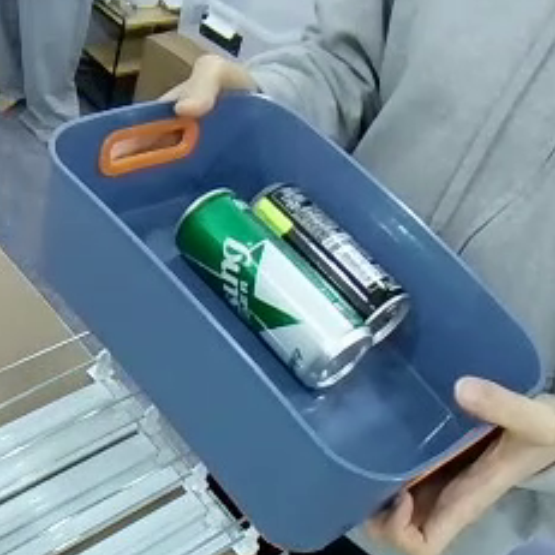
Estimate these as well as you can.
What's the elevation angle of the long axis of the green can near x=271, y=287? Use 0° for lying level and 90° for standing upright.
4 degrees

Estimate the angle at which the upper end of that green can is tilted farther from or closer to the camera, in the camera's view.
21 degrees farther

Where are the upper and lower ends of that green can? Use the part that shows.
x=194, y=201 and x=346, y=375

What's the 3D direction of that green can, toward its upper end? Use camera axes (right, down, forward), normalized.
x=-0.61, y=-0.71, z=0.36

